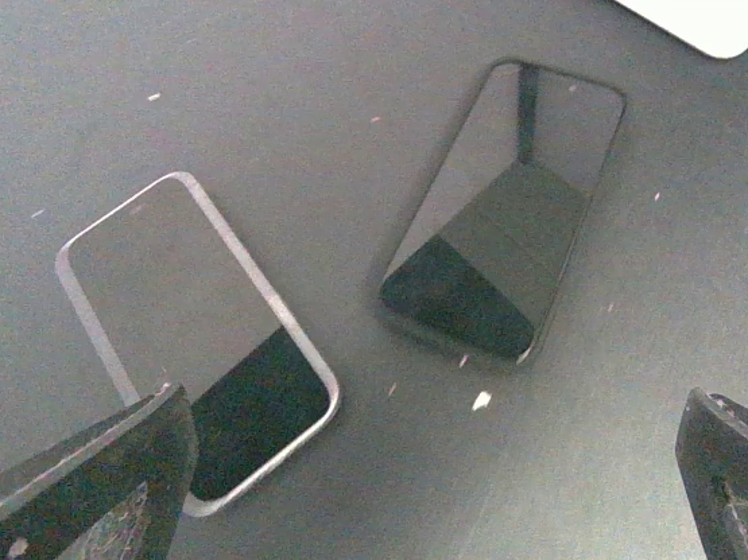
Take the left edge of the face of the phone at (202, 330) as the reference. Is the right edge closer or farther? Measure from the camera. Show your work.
Normal (right, down, forward): x=-0.19, y=-0.32, z=-0.93
Result: closer
